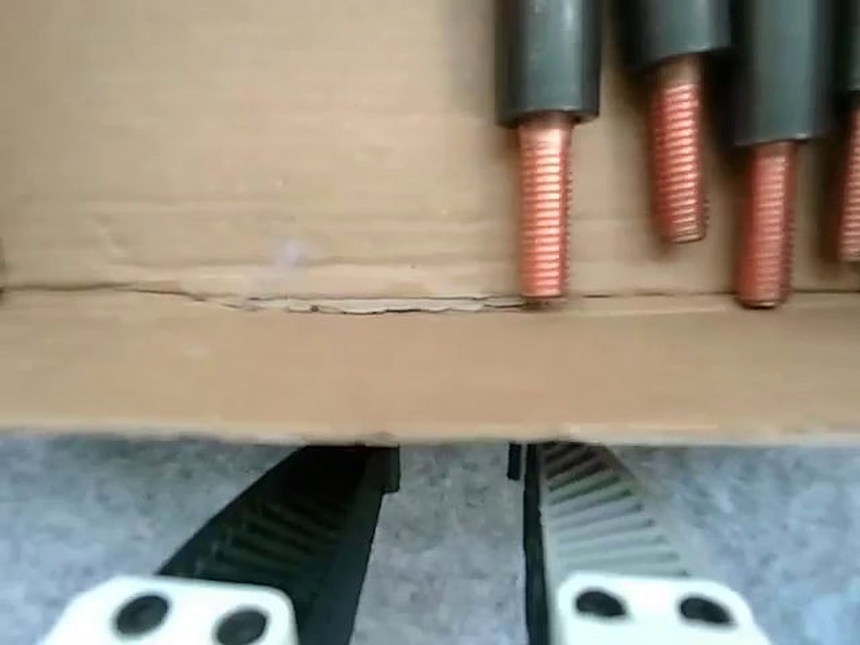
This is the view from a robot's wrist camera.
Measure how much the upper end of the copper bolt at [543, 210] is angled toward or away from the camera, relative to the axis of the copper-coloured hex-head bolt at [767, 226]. away from the camera by 8 degrees
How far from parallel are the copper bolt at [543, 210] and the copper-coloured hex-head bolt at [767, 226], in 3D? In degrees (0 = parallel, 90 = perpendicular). 8 degrees
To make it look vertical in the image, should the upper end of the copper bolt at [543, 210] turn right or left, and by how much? turn it left by 1 degree
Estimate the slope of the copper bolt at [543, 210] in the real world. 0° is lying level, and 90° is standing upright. 0 degrees
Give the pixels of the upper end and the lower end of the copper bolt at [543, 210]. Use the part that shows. [546, 112] and [542, 303]
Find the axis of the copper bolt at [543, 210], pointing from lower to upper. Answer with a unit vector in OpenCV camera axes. (-0.01, -0.99, -0.16)
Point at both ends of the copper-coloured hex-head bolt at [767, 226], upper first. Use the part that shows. [775, 142] and [760, 307]
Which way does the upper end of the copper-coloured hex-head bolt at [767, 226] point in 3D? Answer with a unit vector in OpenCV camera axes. (-0.06, -0.96, -0.28)
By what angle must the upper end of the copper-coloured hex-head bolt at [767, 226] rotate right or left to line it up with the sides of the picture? turn it left by 5 degrees
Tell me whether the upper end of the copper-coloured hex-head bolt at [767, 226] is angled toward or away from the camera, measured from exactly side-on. toward the camera
